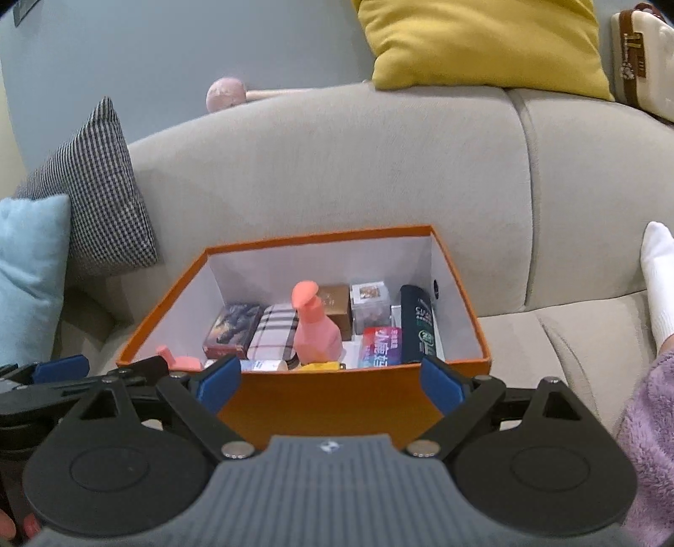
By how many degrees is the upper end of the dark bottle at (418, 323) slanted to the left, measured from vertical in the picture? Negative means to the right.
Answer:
4
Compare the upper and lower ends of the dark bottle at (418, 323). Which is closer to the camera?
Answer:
the lower end
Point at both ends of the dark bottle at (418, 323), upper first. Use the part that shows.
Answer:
(415, 284) and (420, 362)
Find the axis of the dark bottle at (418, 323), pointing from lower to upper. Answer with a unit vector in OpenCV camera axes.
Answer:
[0.15, -0.58, 0.80]
